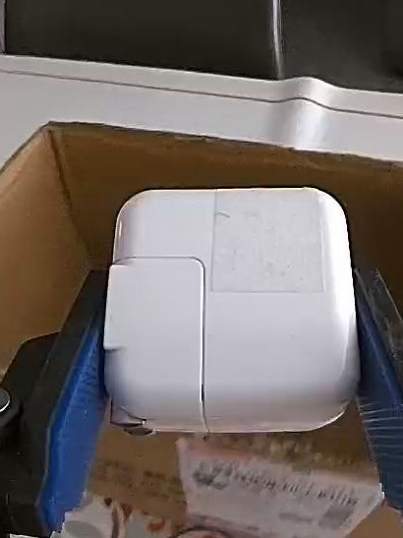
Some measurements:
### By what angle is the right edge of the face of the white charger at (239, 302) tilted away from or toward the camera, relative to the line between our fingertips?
toward by 1 degree

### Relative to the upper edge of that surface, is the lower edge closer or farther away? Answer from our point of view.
closer

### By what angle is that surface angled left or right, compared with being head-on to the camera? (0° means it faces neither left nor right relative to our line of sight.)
0 degrees

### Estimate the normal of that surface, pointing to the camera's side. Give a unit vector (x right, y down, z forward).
[-0.06, -0.40, -0.91]

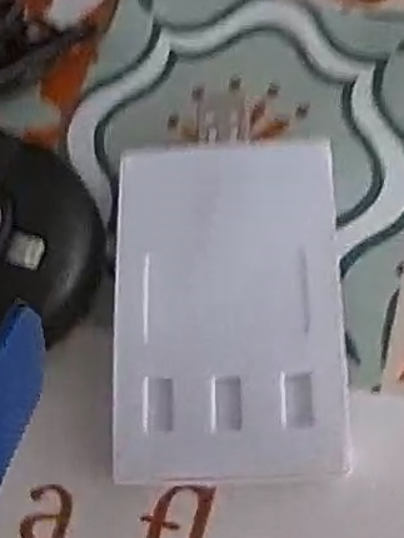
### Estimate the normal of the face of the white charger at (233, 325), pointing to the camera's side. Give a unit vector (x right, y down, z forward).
[-0.15, -0.29, -0.94]

